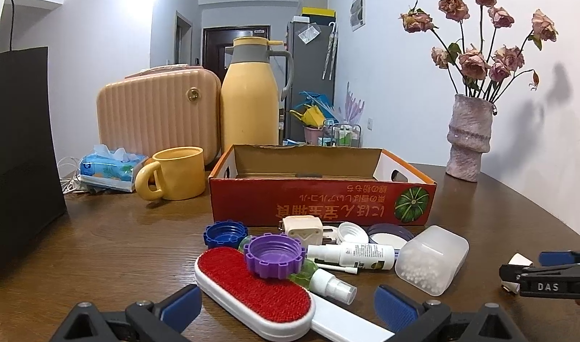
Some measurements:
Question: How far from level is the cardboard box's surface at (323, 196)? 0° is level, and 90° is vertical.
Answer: 87°

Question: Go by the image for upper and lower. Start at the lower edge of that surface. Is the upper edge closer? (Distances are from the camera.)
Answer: yes

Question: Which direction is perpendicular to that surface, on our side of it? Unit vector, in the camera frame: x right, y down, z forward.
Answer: x=0.07, y=0.34, z=-0.94

